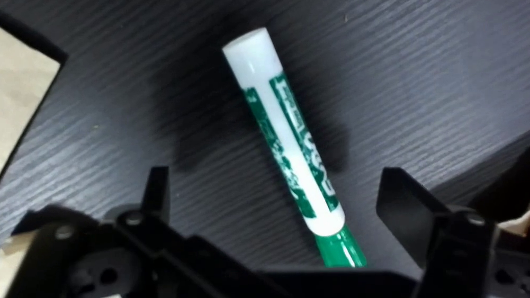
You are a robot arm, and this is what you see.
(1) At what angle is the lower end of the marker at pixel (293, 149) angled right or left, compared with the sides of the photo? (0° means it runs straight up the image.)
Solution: right by 24°
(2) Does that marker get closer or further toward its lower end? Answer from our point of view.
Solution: further
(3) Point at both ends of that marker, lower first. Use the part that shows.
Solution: (349, 271) and (242, 35)
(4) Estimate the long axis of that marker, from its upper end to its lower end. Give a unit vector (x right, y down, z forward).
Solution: x=0.39, y=0.84, z=0.37
